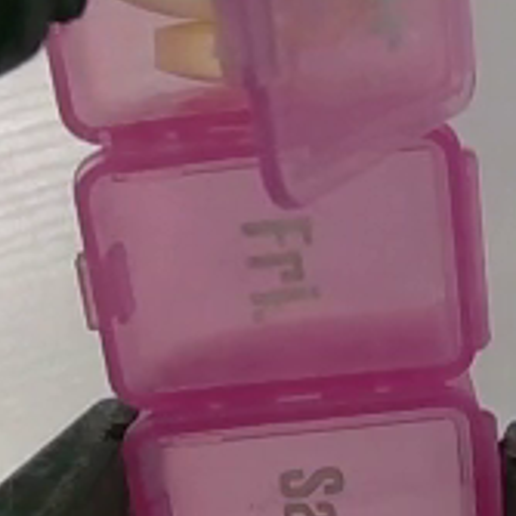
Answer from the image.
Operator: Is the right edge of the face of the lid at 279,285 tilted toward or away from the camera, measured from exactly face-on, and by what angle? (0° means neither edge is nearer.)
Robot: 1 degree toward.
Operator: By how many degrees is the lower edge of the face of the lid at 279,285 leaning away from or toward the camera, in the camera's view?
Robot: 21 degrees away.
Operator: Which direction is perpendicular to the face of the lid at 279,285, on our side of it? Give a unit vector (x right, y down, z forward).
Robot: [-0.03, 0.34, -0.94]
